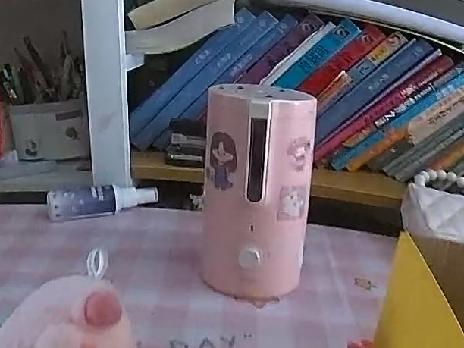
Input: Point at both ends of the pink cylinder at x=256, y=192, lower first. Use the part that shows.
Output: x=249, y=299 and x=260, y=85
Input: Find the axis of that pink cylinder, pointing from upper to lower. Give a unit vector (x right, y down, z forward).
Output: [-0.04, 0.96, 0.27]
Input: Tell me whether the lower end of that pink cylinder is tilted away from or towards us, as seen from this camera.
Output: away
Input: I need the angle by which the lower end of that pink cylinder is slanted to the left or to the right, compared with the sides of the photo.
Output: left by 3°
